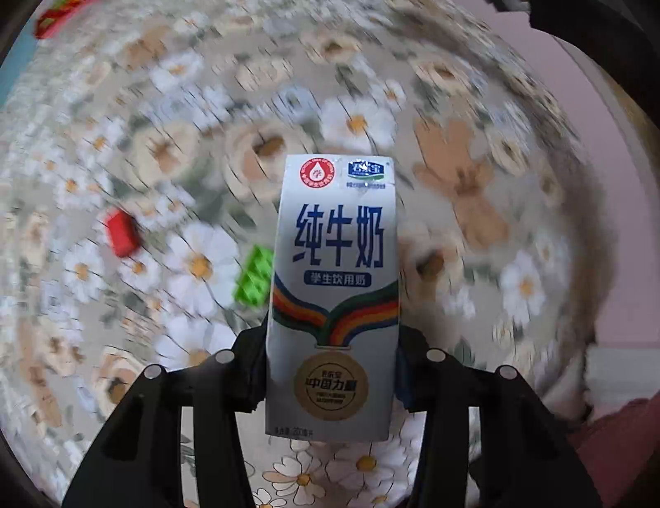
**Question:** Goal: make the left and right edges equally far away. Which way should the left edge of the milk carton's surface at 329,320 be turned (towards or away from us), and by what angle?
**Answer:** 0°

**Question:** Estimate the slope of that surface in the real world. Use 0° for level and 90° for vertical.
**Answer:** 7°

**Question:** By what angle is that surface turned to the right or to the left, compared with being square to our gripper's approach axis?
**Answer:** 0°

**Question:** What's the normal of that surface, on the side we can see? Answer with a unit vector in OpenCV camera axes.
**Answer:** (0.00, -0.24, -0.97)

